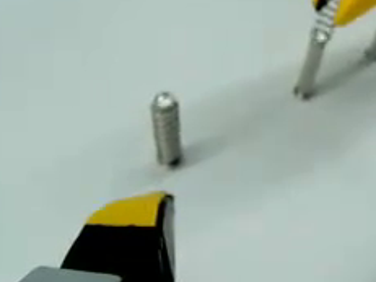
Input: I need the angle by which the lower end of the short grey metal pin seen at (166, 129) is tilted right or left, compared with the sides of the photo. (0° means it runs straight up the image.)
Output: right by 5 deg
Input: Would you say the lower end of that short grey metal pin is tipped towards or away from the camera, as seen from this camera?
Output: away
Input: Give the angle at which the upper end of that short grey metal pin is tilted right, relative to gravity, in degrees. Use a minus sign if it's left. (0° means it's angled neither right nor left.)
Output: 0
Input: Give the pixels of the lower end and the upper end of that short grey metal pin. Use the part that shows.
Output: (170, 165) and (164, 92)
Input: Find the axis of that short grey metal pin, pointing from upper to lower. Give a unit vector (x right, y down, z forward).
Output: [0.01, 0.62, 0.79]
